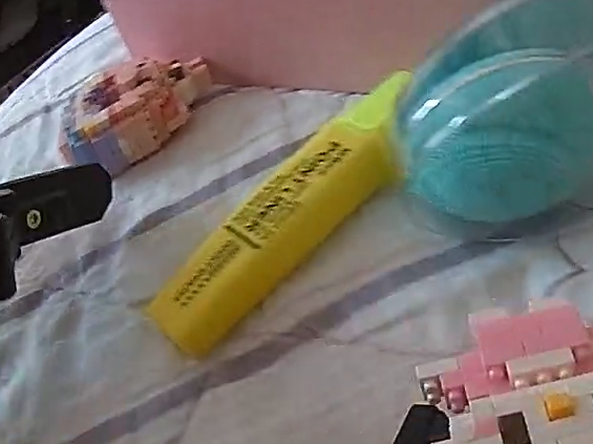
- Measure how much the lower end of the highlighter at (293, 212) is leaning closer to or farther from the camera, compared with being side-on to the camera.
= 17 degrees closer
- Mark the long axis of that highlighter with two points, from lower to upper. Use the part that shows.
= (175, 344) and (421, 88)
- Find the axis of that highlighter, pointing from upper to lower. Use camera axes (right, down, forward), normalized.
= (-0.67, 0.69, -0.27)
